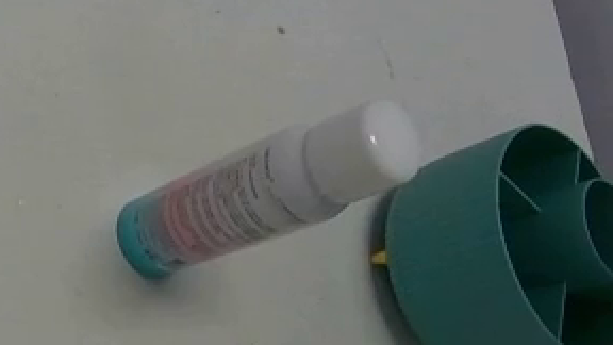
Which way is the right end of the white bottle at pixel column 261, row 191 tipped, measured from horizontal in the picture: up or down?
Up
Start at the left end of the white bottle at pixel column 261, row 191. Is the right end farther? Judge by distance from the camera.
Nope
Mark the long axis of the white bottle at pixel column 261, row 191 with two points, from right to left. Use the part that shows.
column 415, row 130 and column 120, row 248
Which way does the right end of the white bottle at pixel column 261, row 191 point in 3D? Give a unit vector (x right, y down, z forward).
x=0.76, y=-0.31, z=-0.57
